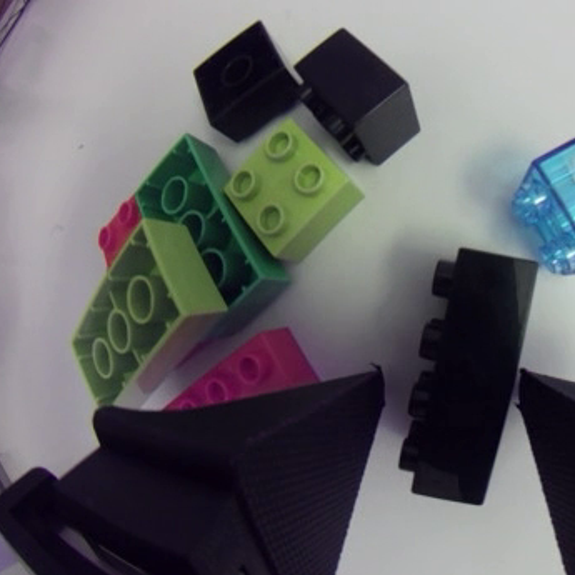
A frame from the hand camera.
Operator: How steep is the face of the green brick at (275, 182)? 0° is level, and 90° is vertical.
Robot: 2 degrees
